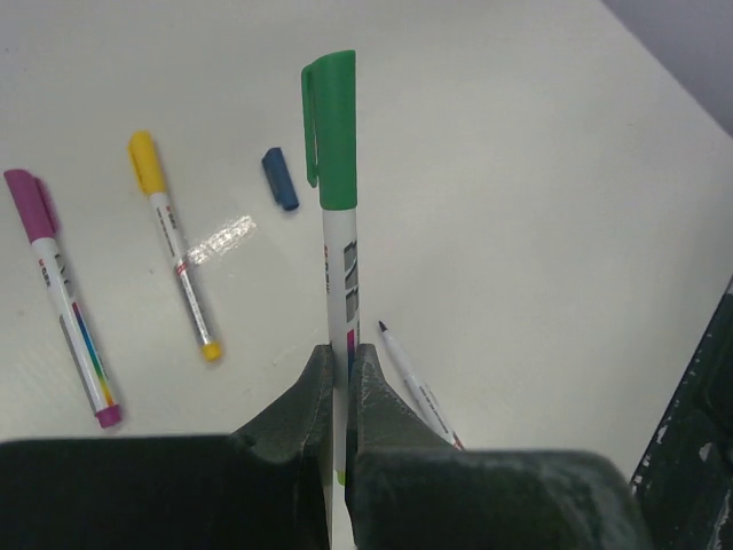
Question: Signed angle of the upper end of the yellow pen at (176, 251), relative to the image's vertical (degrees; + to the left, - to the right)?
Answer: 18

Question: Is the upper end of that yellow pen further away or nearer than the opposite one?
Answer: further away

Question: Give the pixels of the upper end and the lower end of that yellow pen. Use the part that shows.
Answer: (136, 131) and (212, 361)

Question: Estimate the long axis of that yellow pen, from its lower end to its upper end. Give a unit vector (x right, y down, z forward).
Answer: [-0.39, -0.89, 0.23]

